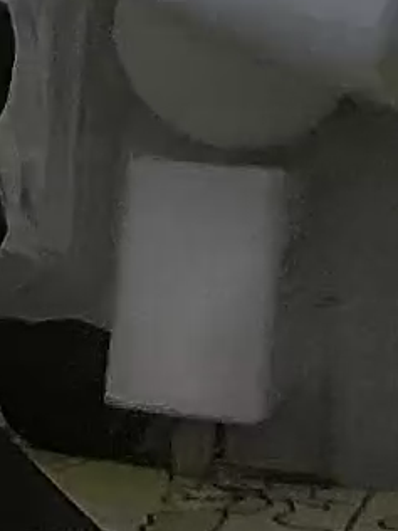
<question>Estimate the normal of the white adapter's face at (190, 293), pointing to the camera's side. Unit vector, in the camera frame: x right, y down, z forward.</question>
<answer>(-0.22, 0.12, -0.97)</answer>
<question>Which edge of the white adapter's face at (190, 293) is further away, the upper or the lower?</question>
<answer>The lower edge</answer>
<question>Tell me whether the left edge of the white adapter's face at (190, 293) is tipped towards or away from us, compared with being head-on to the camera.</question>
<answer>Away from us</answer>
